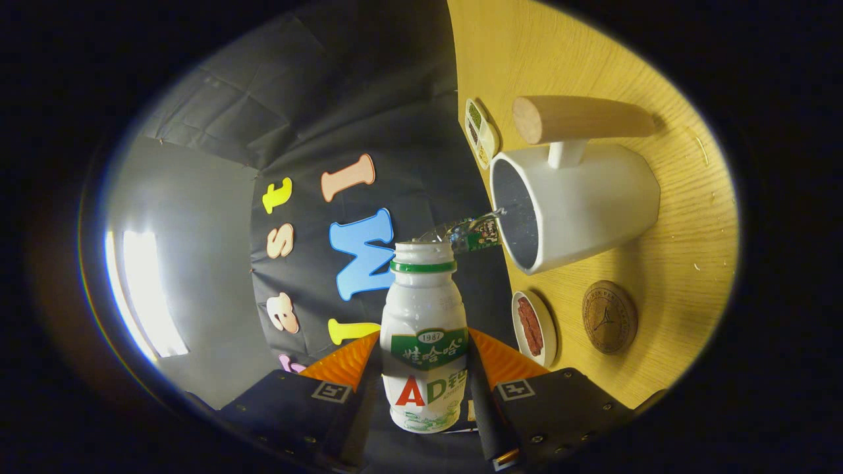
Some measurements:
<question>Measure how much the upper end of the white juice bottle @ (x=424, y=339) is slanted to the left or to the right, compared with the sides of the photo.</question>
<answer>1° right</answer>
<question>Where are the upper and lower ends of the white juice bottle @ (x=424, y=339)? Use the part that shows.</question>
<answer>(x=426, y=241) and (x=422, y=433)</answer>
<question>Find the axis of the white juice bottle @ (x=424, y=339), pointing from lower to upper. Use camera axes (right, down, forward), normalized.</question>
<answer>x=0.03, y=-0.98, z=0.17</answer>
